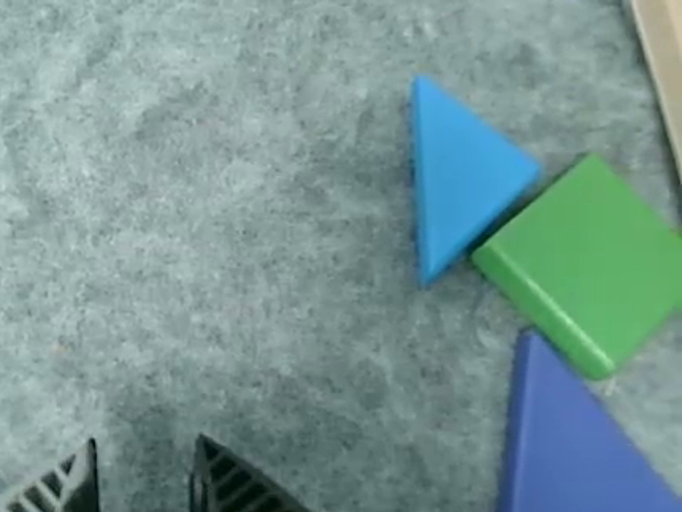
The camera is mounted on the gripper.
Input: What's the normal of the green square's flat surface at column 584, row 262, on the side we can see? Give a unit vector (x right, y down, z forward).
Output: (0.22, -0.42, -0.88)
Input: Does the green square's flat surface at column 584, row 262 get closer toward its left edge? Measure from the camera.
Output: Yes
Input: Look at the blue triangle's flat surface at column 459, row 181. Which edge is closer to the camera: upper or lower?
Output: The lower edge
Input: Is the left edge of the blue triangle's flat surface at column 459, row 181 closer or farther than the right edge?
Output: Closer
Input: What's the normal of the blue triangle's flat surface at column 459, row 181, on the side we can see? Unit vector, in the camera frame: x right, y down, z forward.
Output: (0.11, -0.39, -0.92)
